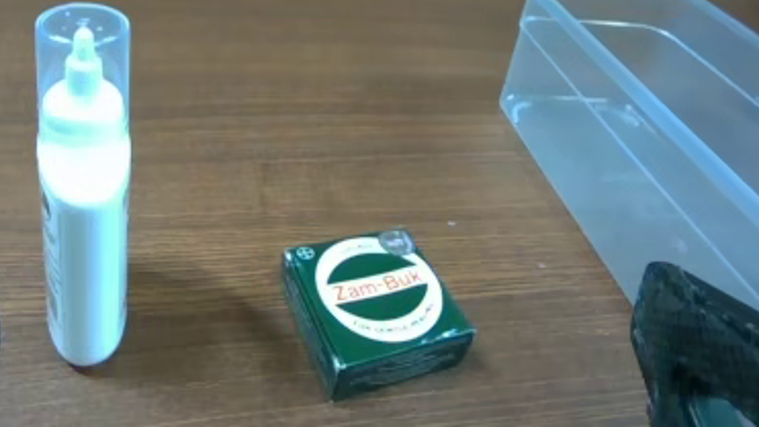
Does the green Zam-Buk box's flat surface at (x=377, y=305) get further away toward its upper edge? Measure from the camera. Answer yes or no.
yes
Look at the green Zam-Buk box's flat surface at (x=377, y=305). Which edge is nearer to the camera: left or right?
the left edge
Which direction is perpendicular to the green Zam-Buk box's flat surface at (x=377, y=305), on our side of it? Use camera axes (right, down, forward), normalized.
(0.21, -0.68, -0.71)
